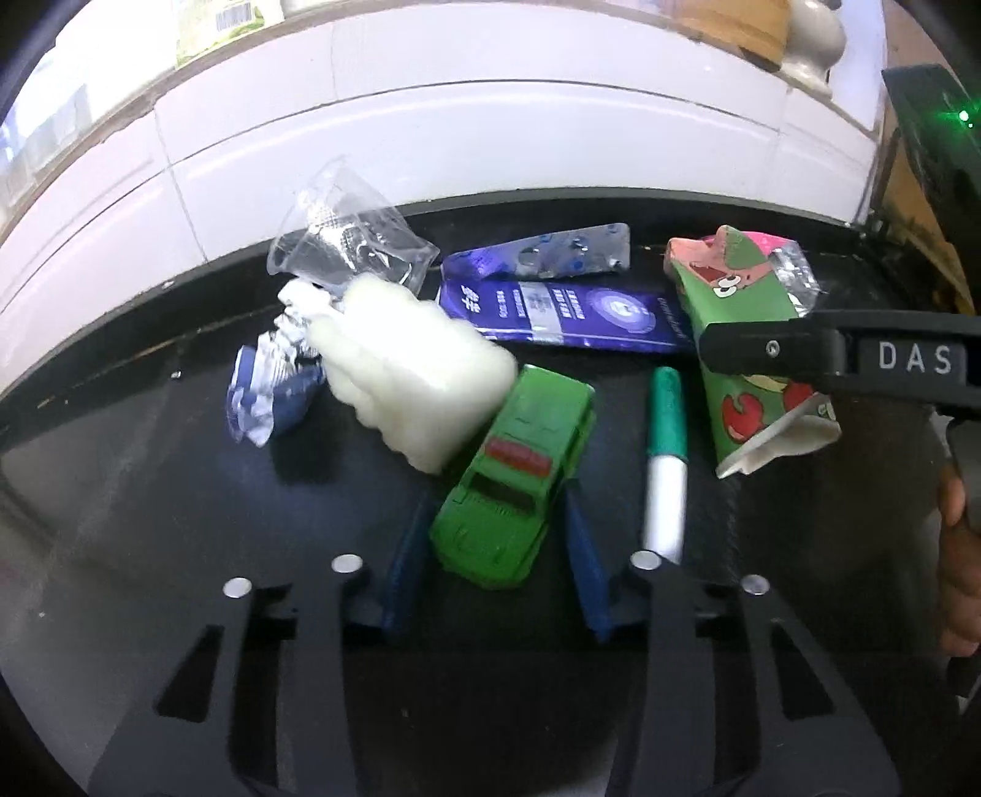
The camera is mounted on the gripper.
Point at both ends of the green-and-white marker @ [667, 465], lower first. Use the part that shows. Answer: [661, 563] and [665, 366]
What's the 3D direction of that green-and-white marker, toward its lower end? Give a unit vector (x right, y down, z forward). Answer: (-0.26, 0.78, -0.57)
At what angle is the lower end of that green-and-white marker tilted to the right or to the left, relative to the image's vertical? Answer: left by 1°
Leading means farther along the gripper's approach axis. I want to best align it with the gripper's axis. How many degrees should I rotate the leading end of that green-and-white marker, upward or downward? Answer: turn it down by 39°
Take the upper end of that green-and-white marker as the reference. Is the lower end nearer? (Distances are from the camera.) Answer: yes
